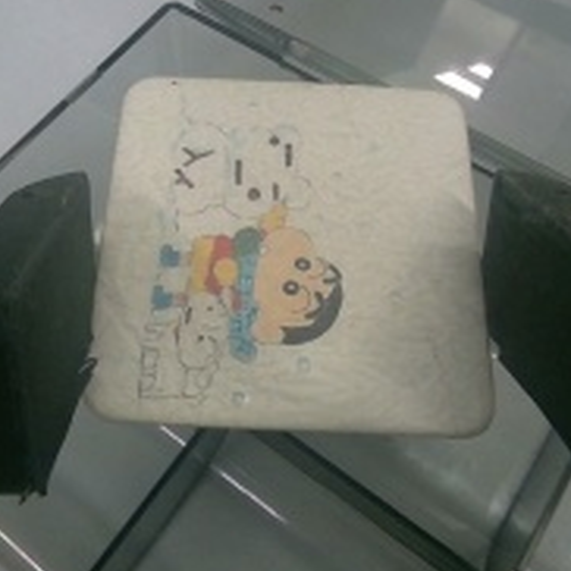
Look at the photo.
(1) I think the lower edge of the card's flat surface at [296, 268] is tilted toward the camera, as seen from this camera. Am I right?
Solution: yes
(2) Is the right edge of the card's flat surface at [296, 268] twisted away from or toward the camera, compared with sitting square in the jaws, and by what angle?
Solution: away by 1°
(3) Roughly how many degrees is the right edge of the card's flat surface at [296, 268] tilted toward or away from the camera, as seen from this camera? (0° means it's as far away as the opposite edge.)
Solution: away by 6°
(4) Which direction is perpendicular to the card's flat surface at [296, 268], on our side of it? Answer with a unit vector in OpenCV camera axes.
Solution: (0.08, -0.26, -0.96)
